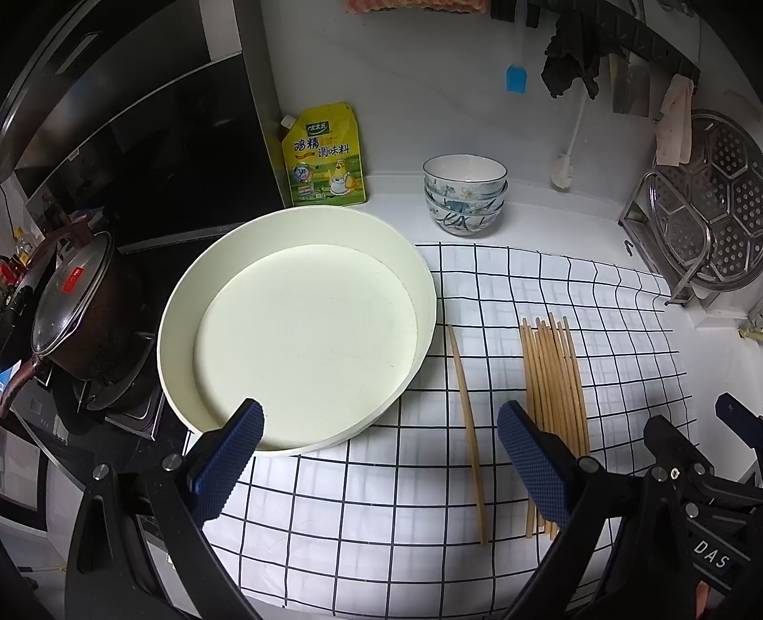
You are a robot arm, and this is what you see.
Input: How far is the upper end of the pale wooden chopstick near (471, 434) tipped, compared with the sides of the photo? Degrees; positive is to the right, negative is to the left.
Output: -9
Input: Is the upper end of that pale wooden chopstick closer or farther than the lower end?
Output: Farther
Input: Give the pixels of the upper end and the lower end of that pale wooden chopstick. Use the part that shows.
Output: (449, 324) and (484, 544)
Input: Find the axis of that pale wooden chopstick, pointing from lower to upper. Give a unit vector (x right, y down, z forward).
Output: x=-0.07, y=-0.82, z=0.57
